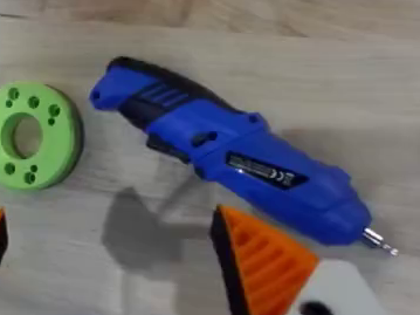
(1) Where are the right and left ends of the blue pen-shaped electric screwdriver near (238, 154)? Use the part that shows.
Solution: (396, 254) and (104, 69)
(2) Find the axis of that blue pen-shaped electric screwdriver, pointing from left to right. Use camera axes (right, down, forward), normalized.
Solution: (0.83, 0.56, -0.07)
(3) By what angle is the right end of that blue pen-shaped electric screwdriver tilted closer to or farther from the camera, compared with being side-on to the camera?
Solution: 2° closer
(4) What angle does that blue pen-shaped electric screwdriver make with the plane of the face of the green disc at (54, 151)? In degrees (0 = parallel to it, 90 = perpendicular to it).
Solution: 1°
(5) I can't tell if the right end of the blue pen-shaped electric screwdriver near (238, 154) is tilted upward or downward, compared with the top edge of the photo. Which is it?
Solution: down
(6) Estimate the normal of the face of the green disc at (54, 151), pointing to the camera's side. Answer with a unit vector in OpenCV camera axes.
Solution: (-0.04, -0.04, -1.00)
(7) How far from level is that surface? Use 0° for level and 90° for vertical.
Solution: 0°
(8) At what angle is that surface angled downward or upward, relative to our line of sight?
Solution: 3° up
